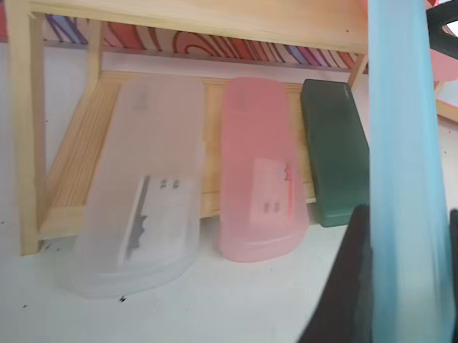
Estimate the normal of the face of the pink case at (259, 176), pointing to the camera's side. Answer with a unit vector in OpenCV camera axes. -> (0.04, -0.60, -0.80)
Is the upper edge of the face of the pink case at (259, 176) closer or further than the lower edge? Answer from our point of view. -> further
